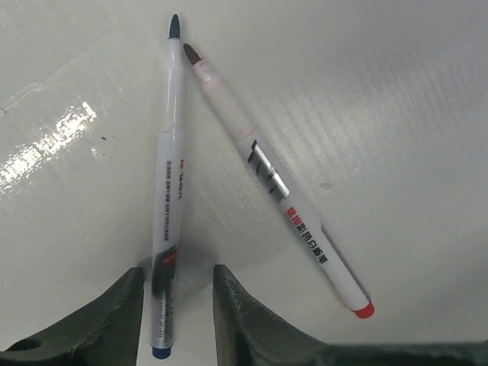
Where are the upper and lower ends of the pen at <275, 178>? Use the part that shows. <185, 44> and <367, 317>
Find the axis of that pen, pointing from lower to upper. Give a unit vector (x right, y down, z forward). [-0.55, -0.78, -0.30]
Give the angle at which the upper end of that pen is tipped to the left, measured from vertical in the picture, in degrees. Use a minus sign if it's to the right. 34
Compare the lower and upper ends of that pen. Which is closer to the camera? Upper.
